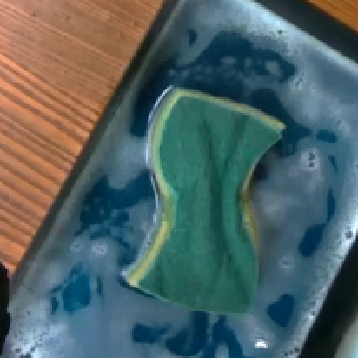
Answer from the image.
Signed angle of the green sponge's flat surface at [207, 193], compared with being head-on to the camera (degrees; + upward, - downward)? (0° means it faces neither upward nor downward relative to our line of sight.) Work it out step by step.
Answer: Normal (right, down, forward): (0.20, 0.05, -0.98)
Result: -4
